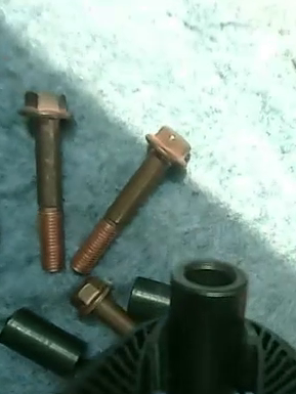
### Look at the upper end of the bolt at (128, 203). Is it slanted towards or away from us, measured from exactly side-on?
Towards us

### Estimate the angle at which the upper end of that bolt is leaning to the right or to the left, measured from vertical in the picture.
37° to the right

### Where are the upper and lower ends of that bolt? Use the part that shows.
(178, 134) and (76, 272)

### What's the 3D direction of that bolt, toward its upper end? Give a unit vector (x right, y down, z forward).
(0.58, -0.77, -0.27)

